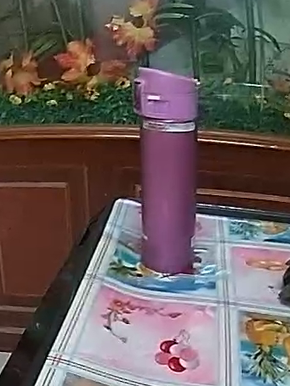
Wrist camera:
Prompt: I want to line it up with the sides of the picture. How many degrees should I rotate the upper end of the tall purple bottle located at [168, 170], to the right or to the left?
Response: turn it 2° to the right

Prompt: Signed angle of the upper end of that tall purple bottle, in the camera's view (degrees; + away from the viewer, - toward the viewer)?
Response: -17

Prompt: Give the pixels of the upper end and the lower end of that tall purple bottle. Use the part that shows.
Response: [162, 66] and [168, 274]

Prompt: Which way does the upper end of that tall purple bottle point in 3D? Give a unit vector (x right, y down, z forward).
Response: x=-0.01, y=-0.94, z=-0.33

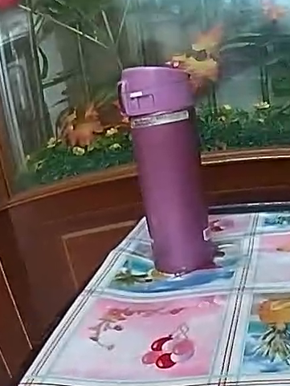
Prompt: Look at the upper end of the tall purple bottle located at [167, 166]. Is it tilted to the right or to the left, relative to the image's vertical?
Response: to the left

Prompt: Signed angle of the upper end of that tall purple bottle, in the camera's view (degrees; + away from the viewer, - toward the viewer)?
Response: -11

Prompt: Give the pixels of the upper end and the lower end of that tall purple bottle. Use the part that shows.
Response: [149, 63] and [188, 271]

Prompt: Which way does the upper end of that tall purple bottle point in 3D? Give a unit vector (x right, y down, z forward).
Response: x=-0.22, y=-0.95, z=-0.23

